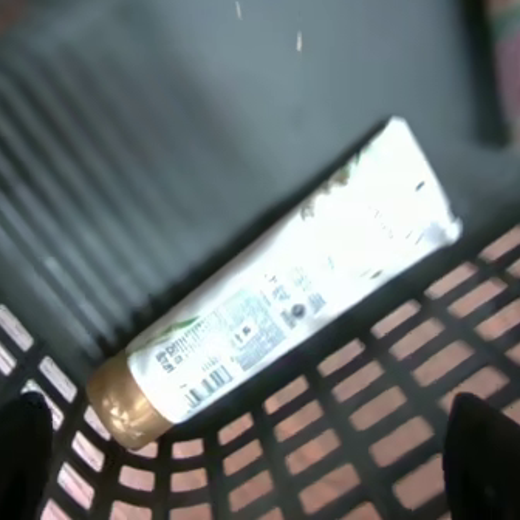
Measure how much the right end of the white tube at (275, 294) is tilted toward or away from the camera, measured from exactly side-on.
away from the camera by 3 degrees
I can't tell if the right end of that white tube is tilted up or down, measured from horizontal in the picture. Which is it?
up
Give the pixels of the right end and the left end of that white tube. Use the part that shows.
(443, 164) and (105, 425)
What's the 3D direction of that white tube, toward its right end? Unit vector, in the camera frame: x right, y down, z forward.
x=0.79, y=-0.61, z=0.07
